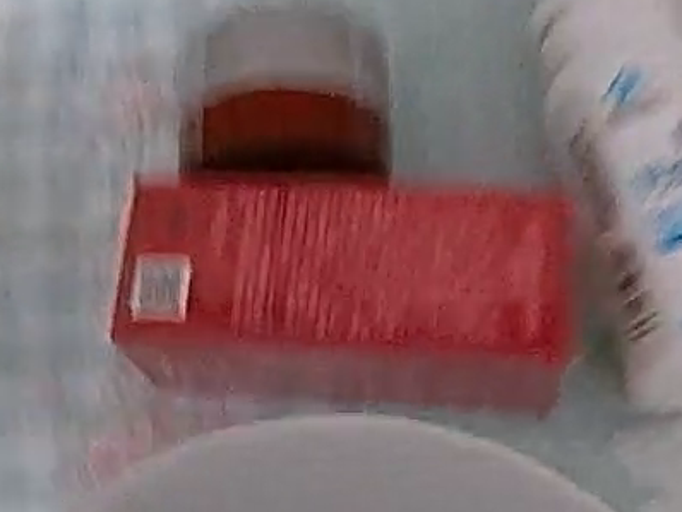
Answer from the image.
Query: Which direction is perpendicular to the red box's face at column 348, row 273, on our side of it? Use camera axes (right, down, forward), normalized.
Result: x=-0.09, y=-0.33, z=-0.94
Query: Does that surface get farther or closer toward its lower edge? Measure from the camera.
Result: Closer
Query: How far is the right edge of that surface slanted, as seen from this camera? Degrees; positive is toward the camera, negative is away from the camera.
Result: 5
